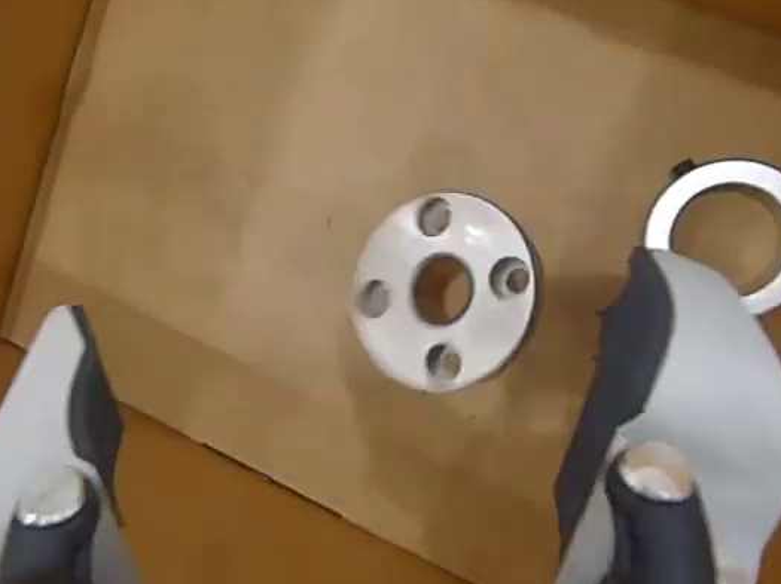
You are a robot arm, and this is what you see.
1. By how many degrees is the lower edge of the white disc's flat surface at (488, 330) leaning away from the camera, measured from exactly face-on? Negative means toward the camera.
3
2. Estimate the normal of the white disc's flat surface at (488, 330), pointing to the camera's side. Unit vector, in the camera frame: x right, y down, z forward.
x=-0.25, y=-0.01, z=-0.97
